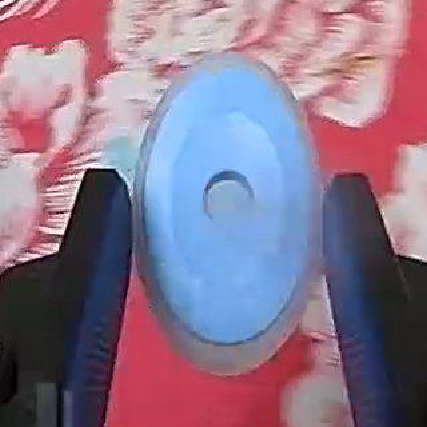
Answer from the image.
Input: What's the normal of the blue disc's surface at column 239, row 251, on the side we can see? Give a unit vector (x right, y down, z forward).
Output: (0.13, -0.19, -0.97)
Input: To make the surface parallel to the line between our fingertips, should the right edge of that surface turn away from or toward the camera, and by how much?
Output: turn it 8 degrees toward the camera
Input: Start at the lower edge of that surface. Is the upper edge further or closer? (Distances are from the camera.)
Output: further
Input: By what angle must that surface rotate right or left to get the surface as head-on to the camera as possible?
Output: turn it 9 degrees left
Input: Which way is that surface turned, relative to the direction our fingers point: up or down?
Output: up
